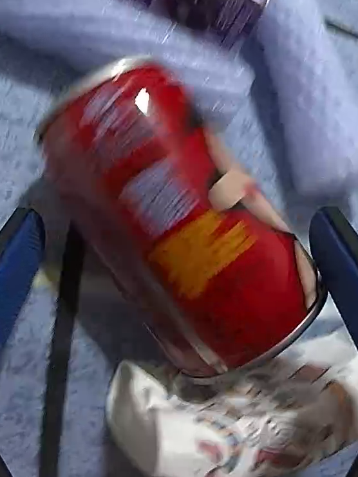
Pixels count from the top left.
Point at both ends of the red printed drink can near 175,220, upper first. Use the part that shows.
88,76 and 268,359

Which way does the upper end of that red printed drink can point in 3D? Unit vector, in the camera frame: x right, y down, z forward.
x=-0.53, y=-0.85, z=-0.05

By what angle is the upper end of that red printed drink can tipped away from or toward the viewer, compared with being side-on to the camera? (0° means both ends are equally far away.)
0 degrees

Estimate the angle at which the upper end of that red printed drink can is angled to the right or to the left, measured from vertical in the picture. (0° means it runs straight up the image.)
left by 33 degrees

